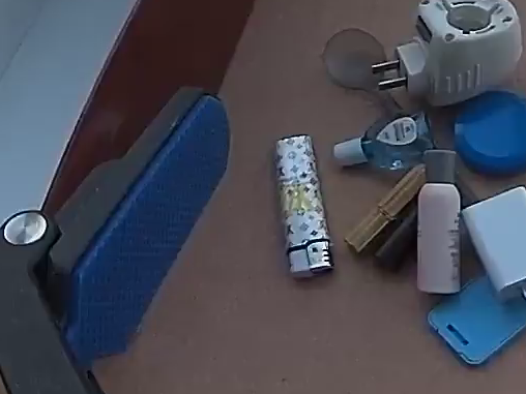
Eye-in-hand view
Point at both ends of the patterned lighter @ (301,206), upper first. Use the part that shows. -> (290,135) and (314,277)
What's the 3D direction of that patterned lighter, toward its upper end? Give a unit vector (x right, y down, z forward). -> (-0.08, -0.90, 0.43)
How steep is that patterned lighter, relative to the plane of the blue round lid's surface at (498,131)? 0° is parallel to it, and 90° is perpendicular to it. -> 0°
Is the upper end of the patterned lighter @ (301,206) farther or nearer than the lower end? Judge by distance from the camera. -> farther
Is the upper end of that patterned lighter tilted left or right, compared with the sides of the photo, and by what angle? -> left by 10°
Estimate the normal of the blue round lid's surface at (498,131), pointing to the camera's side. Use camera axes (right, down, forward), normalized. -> (-0.29, -0.40, -0.87)
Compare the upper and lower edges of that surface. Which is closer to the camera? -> lower
